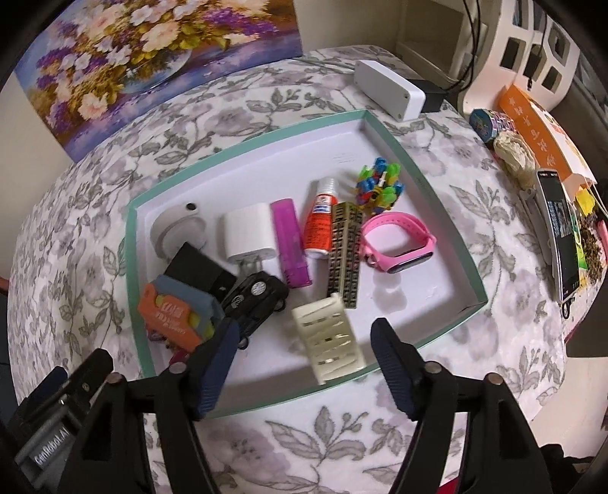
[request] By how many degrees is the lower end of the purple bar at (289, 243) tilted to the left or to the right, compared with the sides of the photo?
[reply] right by 9 degrees
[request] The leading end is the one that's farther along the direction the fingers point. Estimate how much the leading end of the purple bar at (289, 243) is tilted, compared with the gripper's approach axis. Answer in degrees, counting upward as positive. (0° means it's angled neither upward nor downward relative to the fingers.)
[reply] 57
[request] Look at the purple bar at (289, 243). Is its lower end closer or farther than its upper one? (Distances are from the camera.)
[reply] closer
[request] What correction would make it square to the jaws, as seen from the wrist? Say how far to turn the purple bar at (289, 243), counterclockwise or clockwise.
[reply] turn it CW by 12 degrees
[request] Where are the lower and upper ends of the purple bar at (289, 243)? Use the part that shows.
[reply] (297, 287) and (282, 199)
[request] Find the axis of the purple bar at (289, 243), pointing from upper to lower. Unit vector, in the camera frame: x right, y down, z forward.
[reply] [0.17, 0.91, -0.37]
